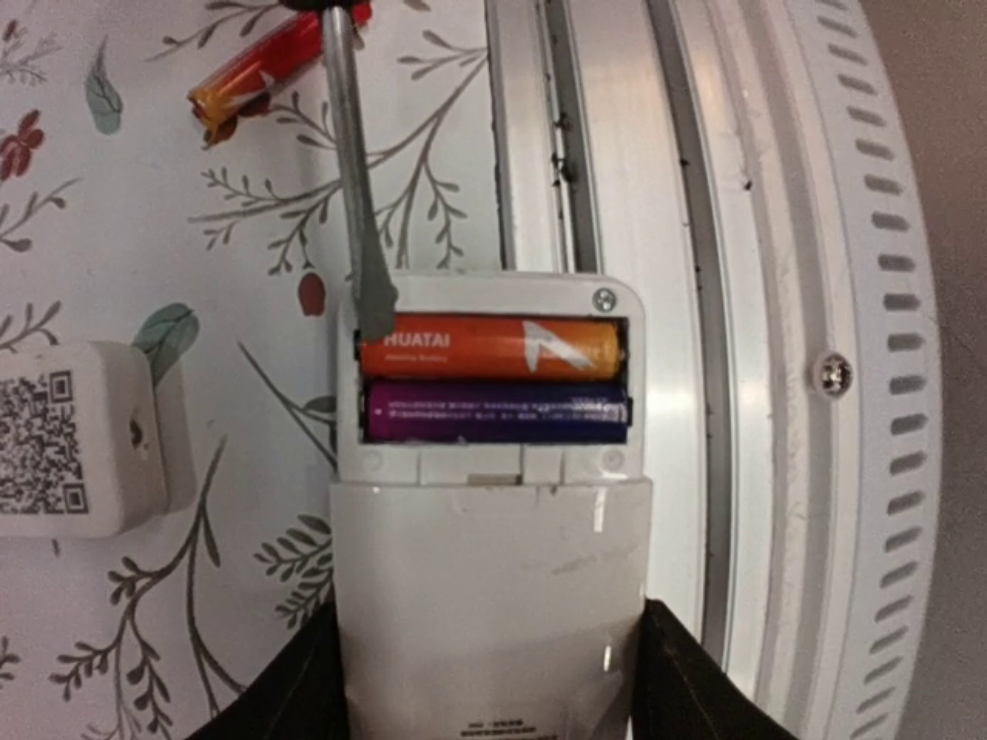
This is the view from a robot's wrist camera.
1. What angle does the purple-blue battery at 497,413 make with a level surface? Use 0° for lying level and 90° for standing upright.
2 deg
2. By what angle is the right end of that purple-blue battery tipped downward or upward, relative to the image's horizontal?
1 deg downward
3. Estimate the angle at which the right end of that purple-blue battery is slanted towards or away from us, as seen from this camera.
6 deg away from us
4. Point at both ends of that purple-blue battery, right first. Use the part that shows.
628,415 and 365,410
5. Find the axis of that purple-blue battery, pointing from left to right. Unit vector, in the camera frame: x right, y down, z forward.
(1.00, 0.02, 0.09)
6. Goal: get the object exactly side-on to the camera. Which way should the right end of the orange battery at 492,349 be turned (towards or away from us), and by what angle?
Turn it 6 deg towards us
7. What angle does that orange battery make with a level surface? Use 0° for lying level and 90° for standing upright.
0 deg
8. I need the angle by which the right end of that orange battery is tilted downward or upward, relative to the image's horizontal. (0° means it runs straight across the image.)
2 deg downward
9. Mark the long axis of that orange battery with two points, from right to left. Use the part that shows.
623,354 and 361,346
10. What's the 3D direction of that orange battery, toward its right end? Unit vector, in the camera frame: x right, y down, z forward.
(0.99, 0.03, 0.11)
